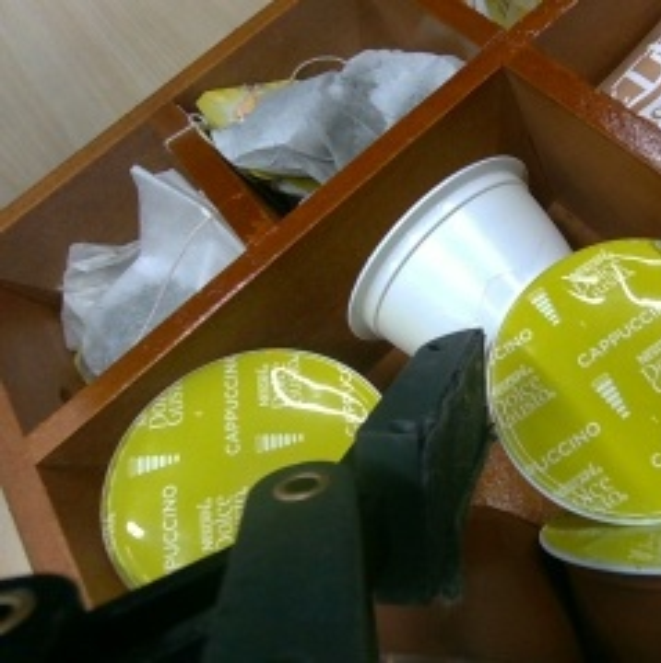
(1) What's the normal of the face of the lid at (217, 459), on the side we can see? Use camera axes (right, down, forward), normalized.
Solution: [-0.13, -0.36, -0.92]
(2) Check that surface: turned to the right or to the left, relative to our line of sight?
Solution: left
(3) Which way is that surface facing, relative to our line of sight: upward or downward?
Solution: up
